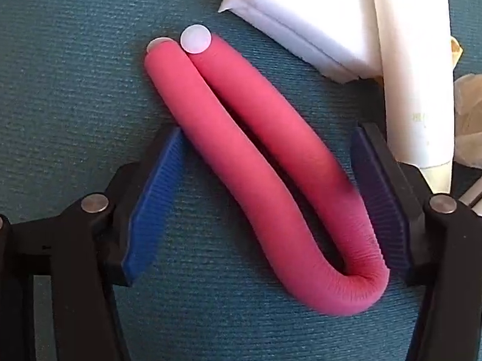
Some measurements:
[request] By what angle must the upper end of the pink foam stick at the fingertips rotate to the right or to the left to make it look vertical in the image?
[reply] Turn it 36° right
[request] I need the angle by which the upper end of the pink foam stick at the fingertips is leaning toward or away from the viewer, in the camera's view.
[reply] 1° away
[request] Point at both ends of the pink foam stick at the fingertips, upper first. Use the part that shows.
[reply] (x=175, y=27) and (x=374, y=302)
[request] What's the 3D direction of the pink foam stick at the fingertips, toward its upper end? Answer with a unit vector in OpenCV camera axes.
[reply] [-0.56, -0.83, 0.03]
